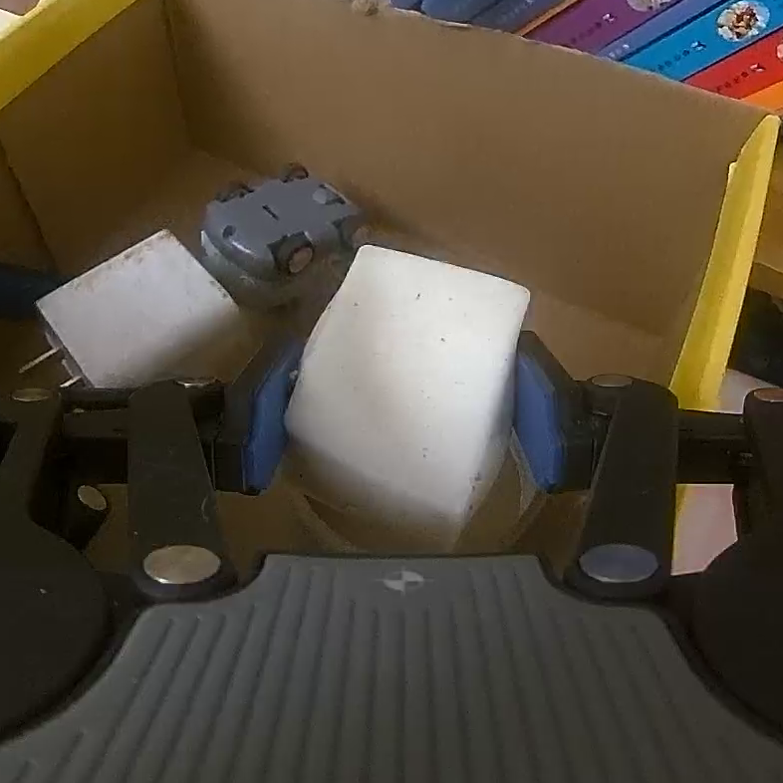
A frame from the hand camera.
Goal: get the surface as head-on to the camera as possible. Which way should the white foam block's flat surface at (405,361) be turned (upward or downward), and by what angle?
turn it down by 32°

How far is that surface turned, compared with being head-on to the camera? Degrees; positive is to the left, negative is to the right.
4

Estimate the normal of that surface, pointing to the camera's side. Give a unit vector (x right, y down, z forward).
(-0.08, -0.49, -0.87)

